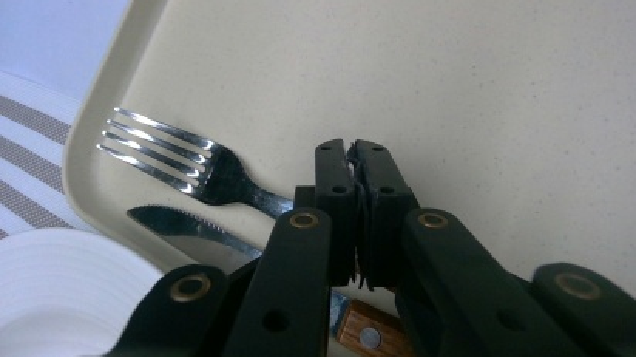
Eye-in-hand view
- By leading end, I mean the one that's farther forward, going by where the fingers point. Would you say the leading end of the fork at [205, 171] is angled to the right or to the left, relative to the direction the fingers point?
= left
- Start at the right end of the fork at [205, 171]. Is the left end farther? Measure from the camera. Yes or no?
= yes
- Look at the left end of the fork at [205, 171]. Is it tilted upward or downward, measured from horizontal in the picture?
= up
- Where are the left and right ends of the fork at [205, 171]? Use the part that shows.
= [104, 124] and [290, 211]
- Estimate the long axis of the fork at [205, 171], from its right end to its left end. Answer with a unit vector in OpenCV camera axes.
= x=-0.83, y=-0.33, z=0.44
